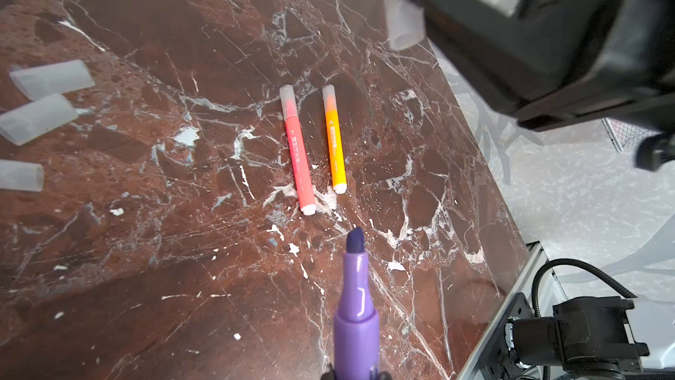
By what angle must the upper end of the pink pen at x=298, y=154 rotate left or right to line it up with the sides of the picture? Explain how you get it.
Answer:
Ends: upper x=285, y=85; lower x=309, y=215
Result: turn it 10° right
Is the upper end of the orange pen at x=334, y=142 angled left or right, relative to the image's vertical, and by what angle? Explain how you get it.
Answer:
Ends: upper x=327, y=84; lower x=341, y=193
Result: 7° left
